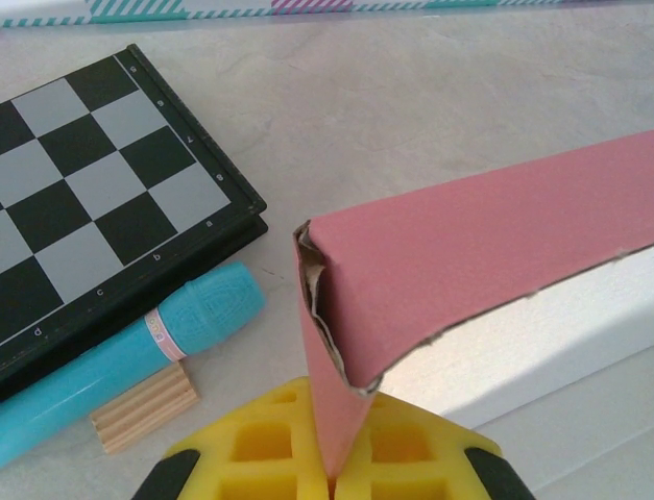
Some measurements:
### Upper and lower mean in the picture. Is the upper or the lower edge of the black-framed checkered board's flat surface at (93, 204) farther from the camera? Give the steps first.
Normal (right, down, forward): (0.11, -0.36, -0.93)
Result: Upper.

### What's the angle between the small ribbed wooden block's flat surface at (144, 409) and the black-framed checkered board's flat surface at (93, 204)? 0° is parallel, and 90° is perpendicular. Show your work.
Normal (right, down, forward): (0.12, -0.34, -0.93)
Other normal: (0.11, -0.36, -0.93)
Result: 2 degrees.

